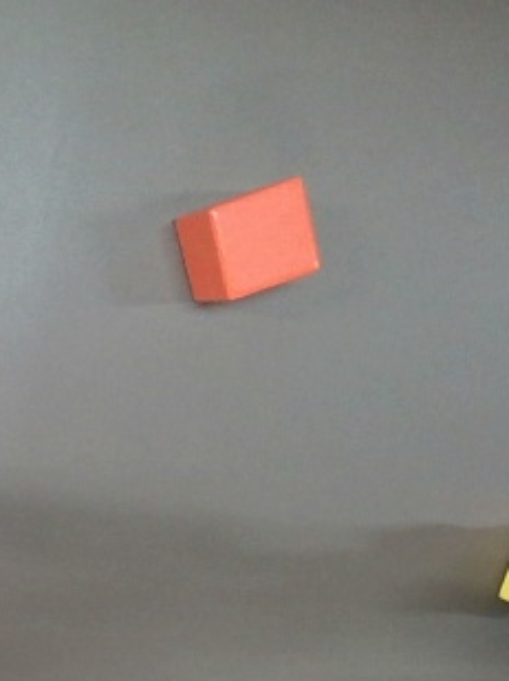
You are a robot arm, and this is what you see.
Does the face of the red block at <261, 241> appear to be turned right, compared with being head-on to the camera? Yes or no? yes
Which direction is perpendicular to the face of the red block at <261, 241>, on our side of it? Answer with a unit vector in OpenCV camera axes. [0.45, 0.02, -0.89]
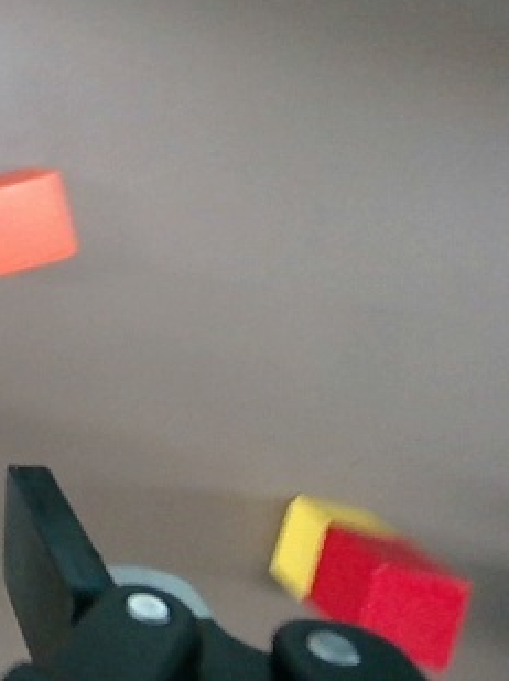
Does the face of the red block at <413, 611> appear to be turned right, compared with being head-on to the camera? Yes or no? yes
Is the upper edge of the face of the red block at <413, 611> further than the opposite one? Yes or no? no
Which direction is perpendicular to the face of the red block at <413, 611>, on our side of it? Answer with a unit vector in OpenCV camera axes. [0.19, 0.26, -0.95]
